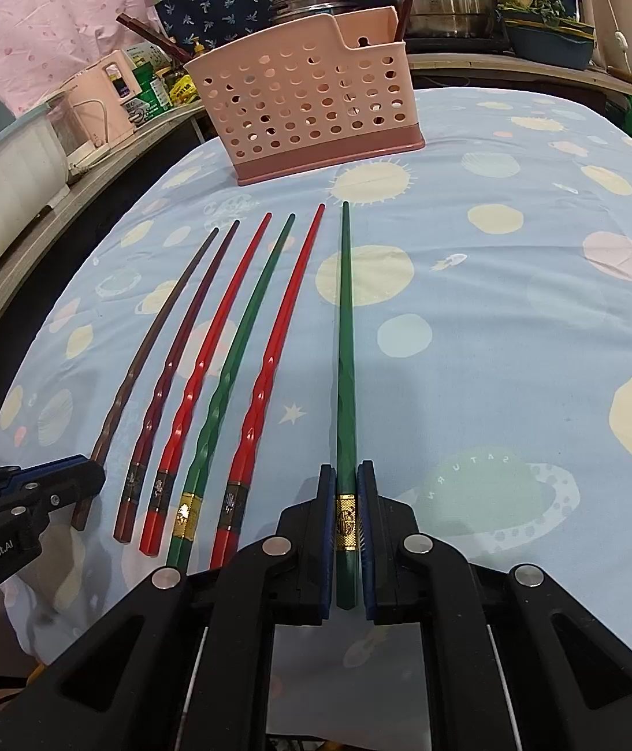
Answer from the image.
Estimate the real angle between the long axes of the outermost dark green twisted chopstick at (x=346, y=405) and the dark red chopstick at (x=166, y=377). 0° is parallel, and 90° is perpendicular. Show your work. Ends: upper (x=346, y=201); lower (x=347, y=609)
Axis, lower to upper (right, down, forward): [0.05, -0.81, 0.59]
Other ends: upper (x=237, y=220); lower (x=121, y=542)
Other axis, lower to upper: [0.12, -0.84, 0.54]
Result: 5 deg.
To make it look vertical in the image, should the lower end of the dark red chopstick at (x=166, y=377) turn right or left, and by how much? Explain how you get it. Ends: lower (x=121, y=542); upper (x=237, y=220)
Result: Turn it 20 deg right.
